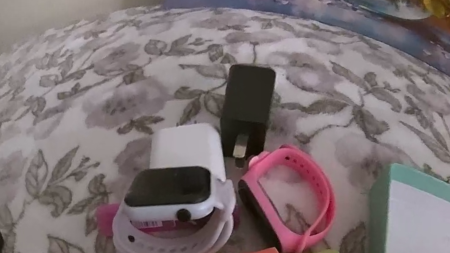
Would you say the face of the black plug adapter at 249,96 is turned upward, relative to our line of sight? yes
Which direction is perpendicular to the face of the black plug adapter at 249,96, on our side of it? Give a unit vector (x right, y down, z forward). (-0.04, -0.62, -0.78)
